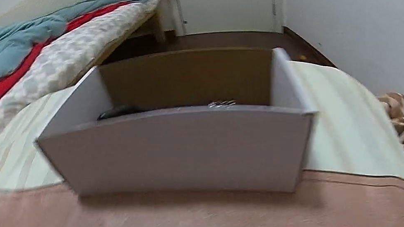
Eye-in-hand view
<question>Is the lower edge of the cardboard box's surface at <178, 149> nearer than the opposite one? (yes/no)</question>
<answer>No.</answer>
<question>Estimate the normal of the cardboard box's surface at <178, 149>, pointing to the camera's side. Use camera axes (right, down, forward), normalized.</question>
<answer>[-0.06, 0.55, -0.84]</answer>
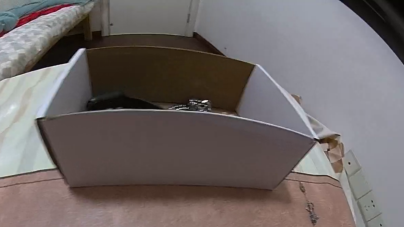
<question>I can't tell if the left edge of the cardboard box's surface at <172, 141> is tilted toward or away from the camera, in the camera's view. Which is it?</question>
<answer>Toward.</answer>
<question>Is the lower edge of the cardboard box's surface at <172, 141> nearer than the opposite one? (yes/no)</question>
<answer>No.</answer>
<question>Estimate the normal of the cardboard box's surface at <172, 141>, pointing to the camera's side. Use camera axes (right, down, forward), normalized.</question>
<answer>[0.19, 0.61, -0.77]</answer>
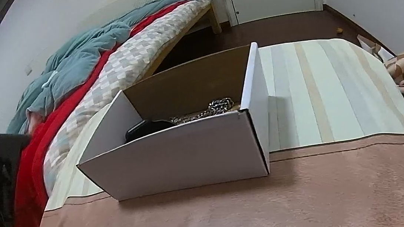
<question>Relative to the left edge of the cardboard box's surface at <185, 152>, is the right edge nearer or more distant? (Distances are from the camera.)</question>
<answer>Nearer.</answer>
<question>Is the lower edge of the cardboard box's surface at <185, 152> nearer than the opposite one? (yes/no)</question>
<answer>No.</answer>
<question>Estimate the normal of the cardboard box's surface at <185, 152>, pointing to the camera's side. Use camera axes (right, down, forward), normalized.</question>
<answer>[-0.17, 0.63, -0.76]</answer>
